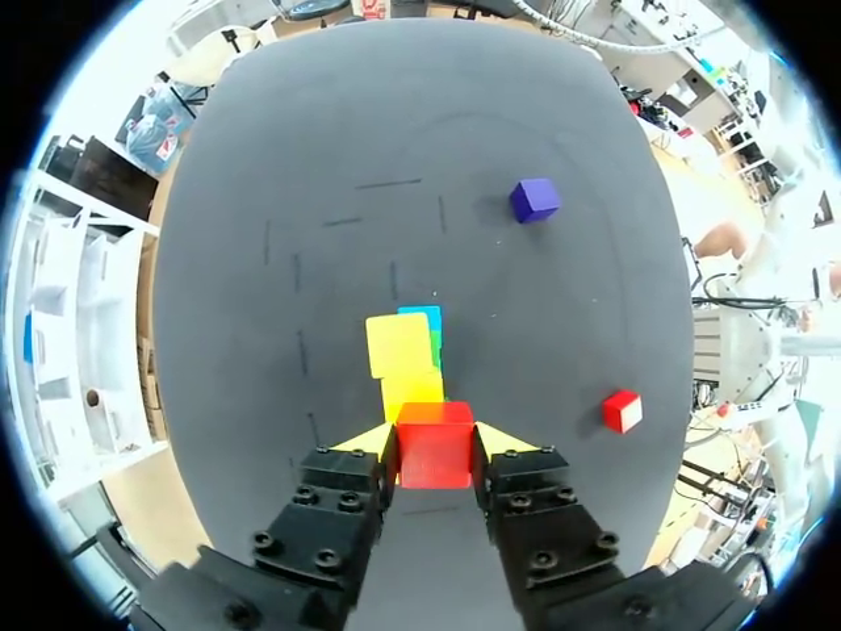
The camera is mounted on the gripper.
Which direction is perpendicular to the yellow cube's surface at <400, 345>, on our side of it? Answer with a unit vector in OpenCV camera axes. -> (0.02, -0.05, -1.00)
